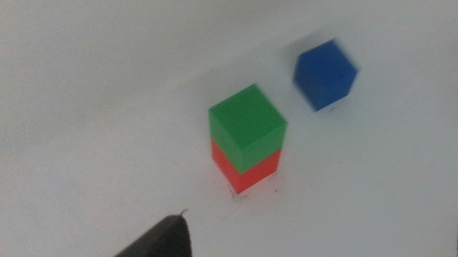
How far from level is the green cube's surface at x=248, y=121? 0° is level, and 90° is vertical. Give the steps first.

Normal (right, down, forward): (-0.02, -0.44, -0.90)
Up: (-0.03, -0.48, -0.88)
Result: 3°

